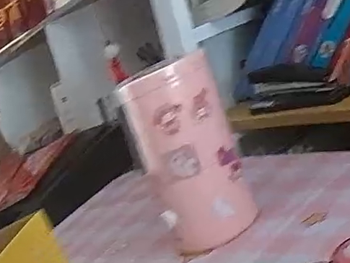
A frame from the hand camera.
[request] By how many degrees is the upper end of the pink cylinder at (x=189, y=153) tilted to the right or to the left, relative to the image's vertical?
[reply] 19° left
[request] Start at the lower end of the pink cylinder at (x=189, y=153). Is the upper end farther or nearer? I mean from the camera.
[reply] nearer
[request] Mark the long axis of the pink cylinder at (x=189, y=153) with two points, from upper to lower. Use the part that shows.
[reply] (x=161, y=63) and (x=222, y=244)
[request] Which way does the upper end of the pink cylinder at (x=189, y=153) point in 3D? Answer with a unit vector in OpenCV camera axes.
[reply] x=-0.36, y=-0.91, z=-0.18
